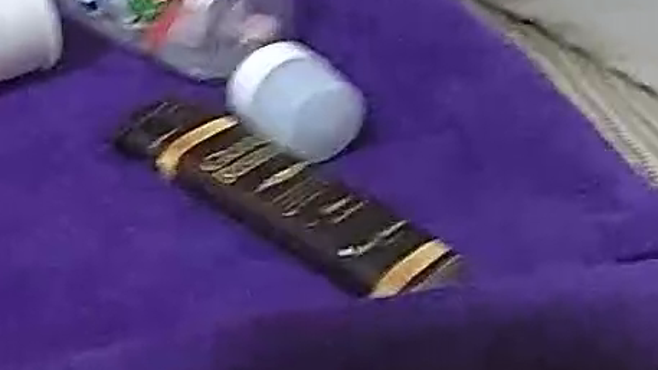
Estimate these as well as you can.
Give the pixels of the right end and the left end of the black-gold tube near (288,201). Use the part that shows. (443,300) and (126,114)
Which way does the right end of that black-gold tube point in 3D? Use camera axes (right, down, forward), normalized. [0.79, 0.46, -0.41]
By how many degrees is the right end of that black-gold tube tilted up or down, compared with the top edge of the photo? 30 deg down
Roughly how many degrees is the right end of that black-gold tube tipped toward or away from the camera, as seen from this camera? 27 deg toward the camera
